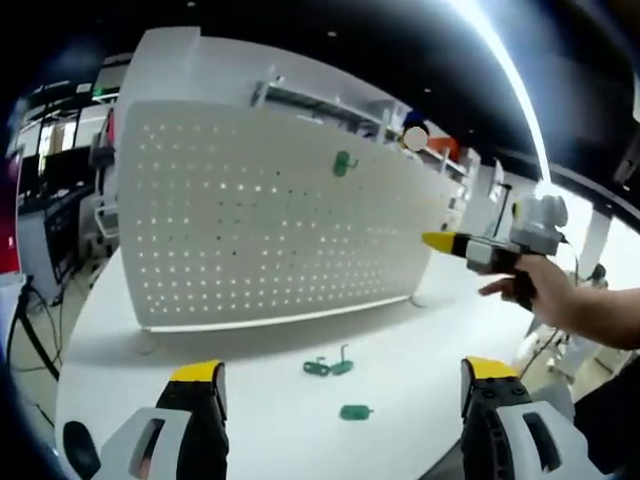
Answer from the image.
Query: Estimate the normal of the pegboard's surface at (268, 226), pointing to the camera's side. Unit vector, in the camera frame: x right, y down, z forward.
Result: [0.45, 0.38, -0.81]
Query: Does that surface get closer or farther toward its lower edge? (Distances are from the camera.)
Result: farther
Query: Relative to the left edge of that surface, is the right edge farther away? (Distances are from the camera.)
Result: yes
